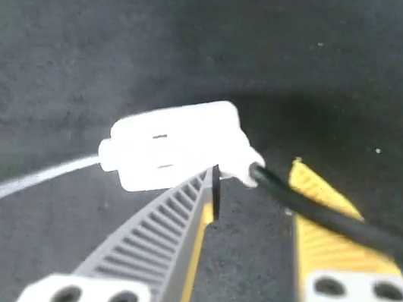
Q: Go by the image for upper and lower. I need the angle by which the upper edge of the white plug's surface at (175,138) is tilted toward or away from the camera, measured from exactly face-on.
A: Away by 7 degrees
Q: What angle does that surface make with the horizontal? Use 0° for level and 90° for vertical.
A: 19 degrees
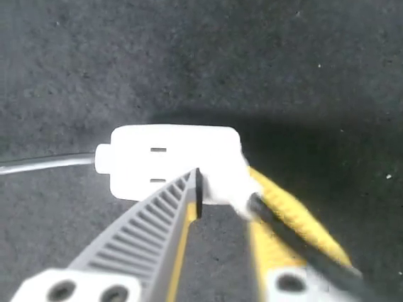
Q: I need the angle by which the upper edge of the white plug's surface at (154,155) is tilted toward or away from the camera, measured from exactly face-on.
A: Toward by 8 degrees
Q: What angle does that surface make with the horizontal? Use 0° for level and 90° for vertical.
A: 5 degrees
